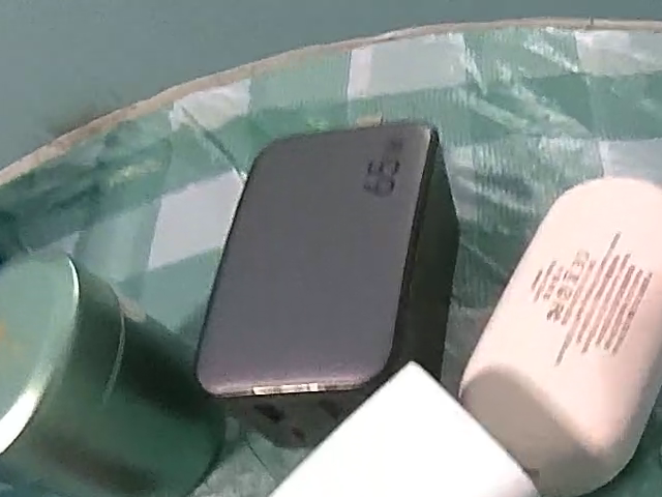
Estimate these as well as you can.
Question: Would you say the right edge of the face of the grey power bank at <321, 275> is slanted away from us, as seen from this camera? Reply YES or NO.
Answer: NO

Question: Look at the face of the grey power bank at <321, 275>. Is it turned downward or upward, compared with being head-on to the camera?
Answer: Up.

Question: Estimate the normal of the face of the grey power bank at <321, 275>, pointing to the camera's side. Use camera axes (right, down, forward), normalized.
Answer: [-0.30, -0.54, -0.79]

